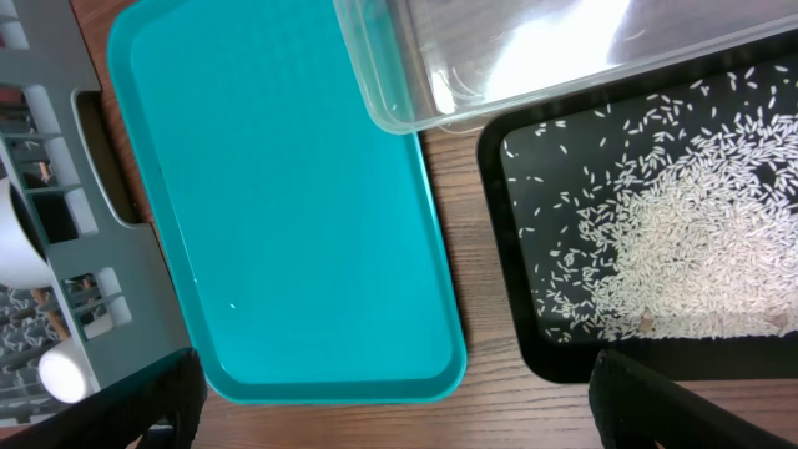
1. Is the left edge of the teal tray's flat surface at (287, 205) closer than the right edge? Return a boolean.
false
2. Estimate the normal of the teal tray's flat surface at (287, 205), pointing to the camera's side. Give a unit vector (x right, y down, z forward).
x=-0.35, y=0.19, z=-0.92
